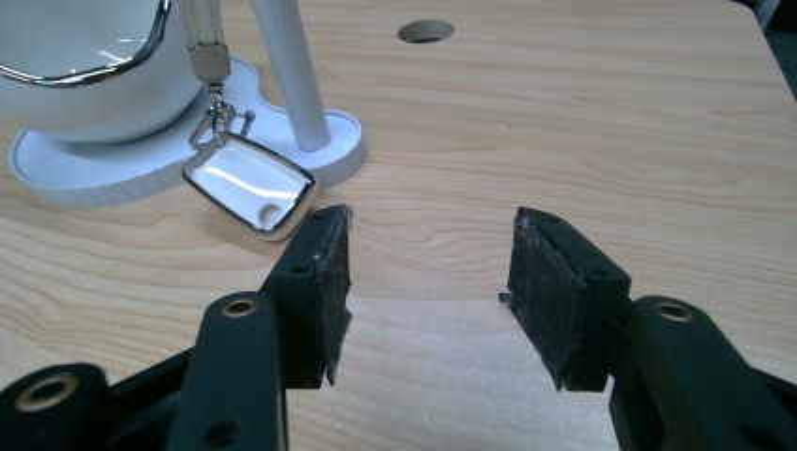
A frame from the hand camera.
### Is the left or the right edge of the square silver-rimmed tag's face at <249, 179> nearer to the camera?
right

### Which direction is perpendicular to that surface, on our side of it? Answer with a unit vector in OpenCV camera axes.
[-0.14, -0.30, -0.94]

